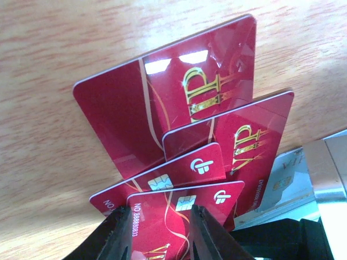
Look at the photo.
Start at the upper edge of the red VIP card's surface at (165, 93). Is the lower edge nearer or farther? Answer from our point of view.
farther
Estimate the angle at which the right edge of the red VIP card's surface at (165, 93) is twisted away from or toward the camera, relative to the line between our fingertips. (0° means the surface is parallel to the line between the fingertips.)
away by 20°
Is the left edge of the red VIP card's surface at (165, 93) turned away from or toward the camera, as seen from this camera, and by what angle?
toward by 22°
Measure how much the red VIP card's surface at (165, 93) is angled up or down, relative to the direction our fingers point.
down by 13°
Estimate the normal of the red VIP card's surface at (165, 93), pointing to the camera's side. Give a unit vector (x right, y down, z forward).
[0.37, 0.57, -0.74]
